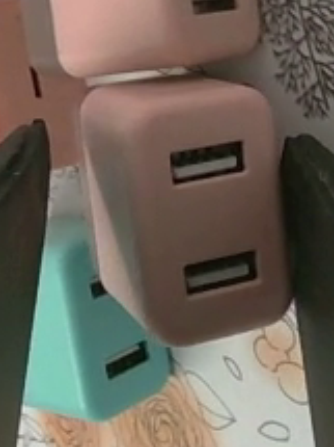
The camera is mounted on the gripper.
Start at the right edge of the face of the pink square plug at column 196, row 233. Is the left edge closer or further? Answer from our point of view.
Closer

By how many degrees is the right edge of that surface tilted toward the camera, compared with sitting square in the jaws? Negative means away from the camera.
-13

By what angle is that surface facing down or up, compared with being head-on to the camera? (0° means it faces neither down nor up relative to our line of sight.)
15 degrees down

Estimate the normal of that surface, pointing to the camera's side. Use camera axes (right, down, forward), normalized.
[0.21, 0.24, -0.95]

